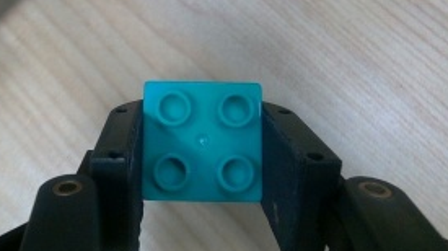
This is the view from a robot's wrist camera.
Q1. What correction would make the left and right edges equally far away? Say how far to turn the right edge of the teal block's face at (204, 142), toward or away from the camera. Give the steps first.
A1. Normal (right, down, forward): x=0.13, y=-0.04, z=-0.99
Result: Turn it 4 degrees toward the camera.

